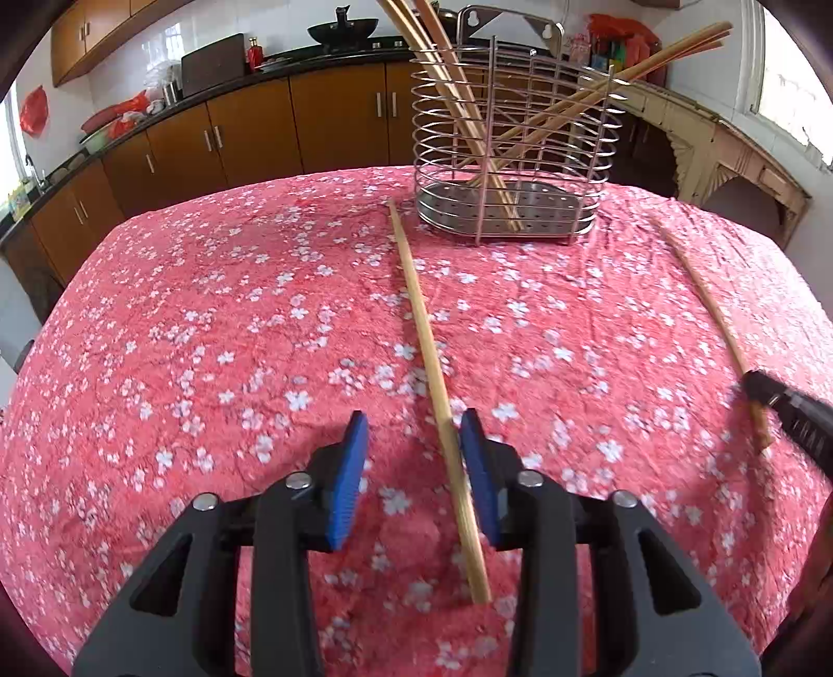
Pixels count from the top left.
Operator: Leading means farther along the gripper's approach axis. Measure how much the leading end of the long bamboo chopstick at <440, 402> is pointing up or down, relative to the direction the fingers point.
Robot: 36° up
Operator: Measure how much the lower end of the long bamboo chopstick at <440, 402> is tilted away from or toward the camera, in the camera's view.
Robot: 41° toward the camera
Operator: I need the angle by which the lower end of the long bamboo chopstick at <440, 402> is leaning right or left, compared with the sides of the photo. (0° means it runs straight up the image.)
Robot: 13° right
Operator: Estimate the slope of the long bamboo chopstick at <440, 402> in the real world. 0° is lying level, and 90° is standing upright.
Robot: 1°
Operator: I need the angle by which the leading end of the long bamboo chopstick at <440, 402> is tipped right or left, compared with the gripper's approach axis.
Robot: 11° left
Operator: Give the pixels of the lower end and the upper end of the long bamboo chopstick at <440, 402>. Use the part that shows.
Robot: <484, 603> and <392, 199>
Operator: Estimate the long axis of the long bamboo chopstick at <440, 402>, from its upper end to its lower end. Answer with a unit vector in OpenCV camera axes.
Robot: [0.16, 0.77, -0.61]
